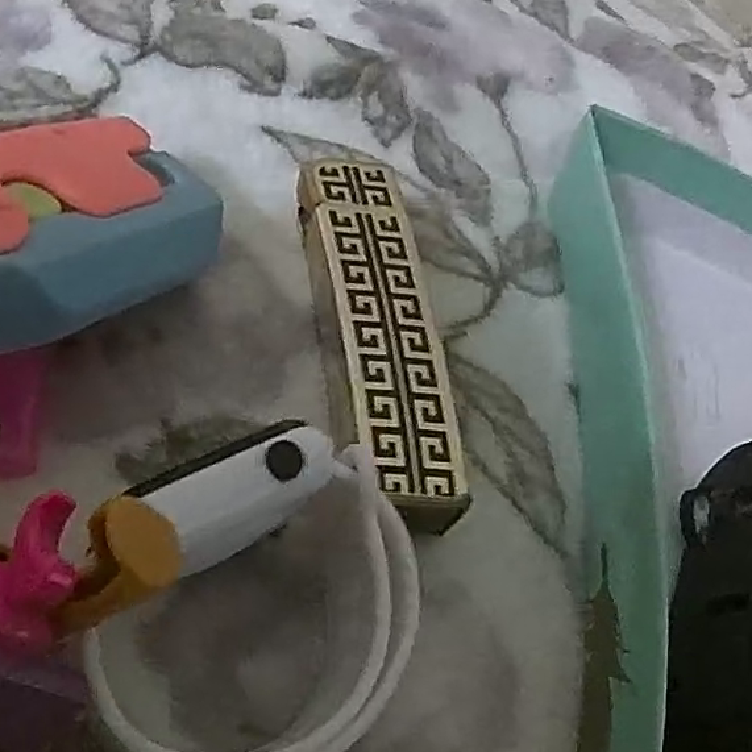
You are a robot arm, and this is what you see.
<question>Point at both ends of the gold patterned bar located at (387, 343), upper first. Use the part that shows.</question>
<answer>(326, 155) and (430, 536)</answer>
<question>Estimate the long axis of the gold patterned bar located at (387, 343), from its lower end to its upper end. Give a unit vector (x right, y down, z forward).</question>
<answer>[-0.19, -0.84, 0.51]</answer>
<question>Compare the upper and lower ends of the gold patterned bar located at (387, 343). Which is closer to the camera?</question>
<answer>Lower.</answer>
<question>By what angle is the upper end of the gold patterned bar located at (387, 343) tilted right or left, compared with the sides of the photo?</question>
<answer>Left by 15°.</answer>
